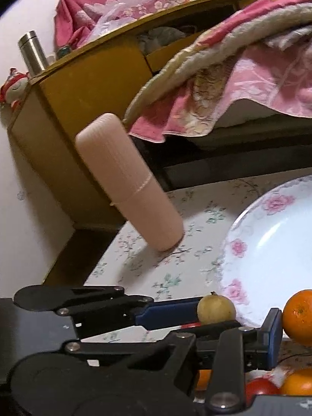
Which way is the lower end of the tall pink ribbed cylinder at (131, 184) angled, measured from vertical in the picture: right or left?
Right.

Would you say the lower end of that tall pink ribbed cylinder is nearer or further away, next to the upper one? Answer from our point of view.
Further away.

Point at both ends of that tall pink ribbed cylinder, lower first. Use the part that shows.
(177, 243) and (91, 123)

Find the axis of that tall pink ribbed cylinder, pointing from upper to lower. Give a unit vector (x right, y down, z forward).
[0.57, 0.71, 0.41]

